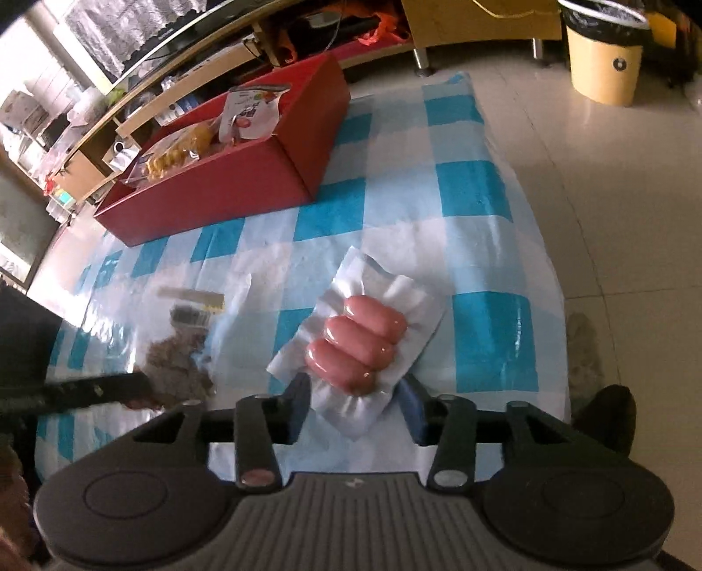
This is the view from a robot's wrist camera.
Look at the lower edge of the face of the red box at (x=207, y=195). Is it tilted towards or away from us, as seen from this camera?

Away from us.

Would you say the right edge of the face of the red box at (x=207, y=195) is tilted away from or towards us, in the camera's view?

Towards us.

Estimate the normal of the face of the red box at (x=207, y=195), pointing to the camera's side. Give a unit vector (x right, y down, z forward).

[-0.15, 0.86, -0.48]

